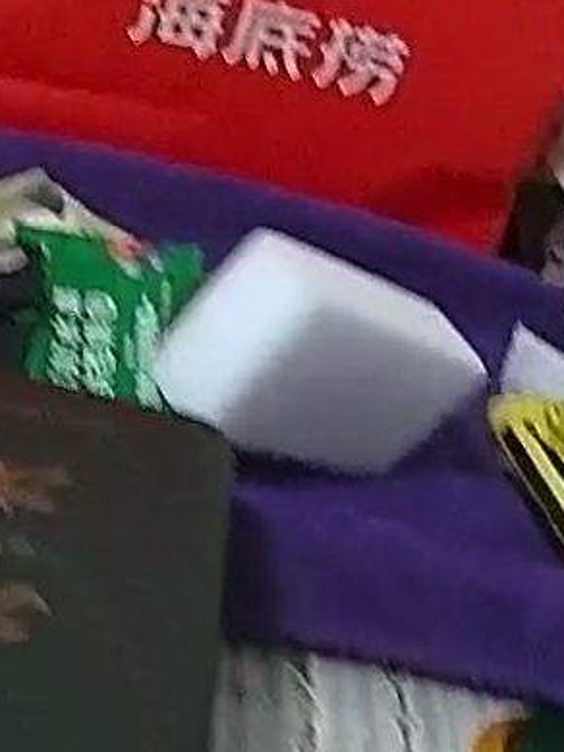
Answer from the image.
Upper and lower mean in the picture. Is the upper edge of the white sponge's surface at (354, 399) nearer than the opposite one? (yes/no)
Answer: yes
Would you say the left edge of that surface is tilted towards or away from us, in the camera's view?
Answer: towards
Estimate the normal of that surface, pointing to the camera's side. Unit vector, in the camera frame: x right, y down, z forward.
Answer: [0.48, 0.60, -0.64]
